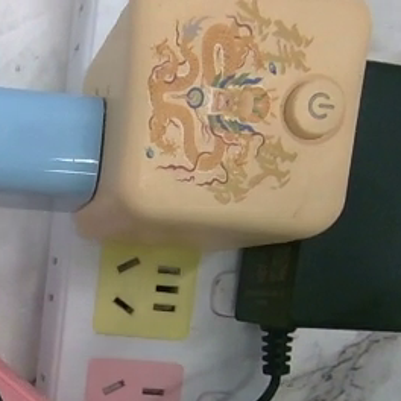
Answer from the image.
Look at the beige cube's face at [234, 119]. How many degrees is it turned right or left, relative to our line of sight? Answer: right by 24°
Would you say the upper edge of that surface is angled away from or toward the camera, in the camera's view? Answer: away
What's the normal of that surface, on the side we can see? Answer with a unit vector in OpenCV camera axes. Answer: x=0.36, y=-0.11, z=-0.93
